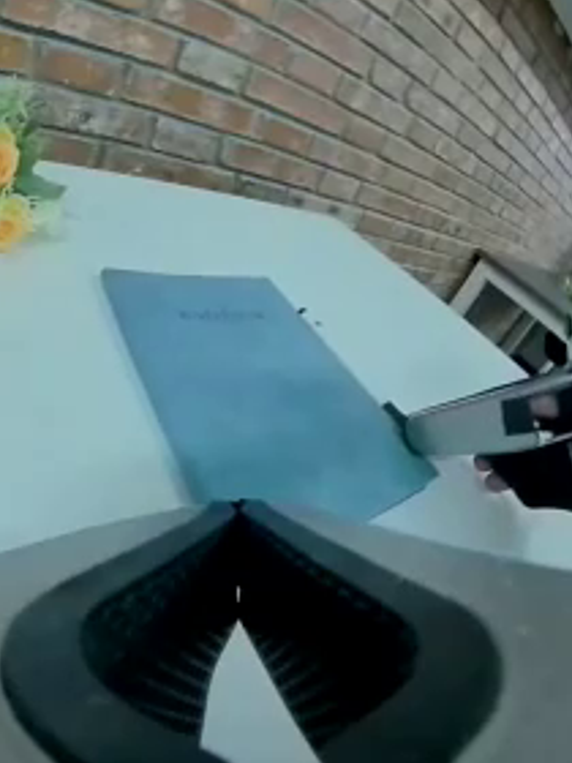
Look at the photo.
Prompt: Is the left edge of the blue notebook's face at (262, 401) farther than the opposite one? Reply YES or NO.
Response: NO

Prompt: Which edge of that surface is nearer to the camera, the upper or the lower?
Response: The lower edge.

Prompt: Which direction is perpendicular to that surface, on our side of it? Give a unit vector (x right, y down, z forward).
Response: (0.42, -0.68, -0.60)

